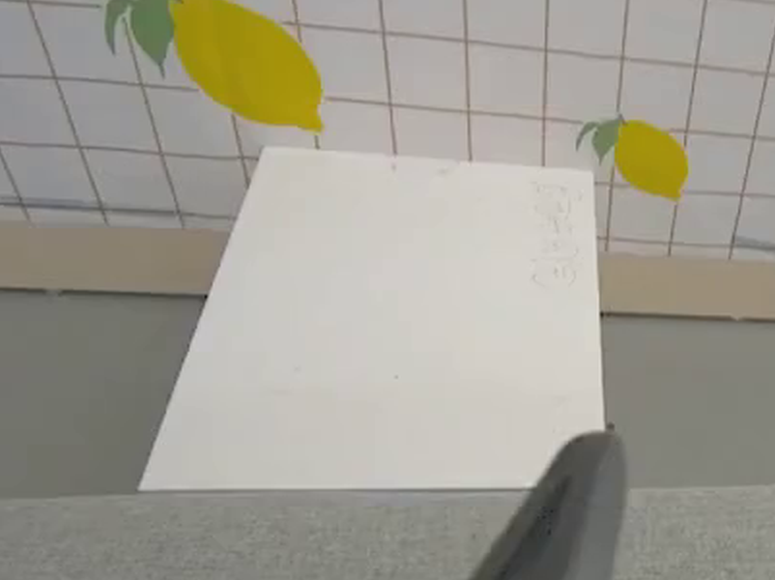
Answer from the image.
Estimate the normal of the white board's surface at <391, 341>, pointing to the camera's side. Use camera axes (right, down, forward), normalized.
(-0.08, -0.75, -0.66)

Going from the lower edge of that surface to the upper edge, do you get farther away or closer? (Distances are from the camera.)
Farther away.

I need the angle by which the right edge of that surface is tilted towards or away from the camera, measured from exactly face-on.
Towards by 7 deg.

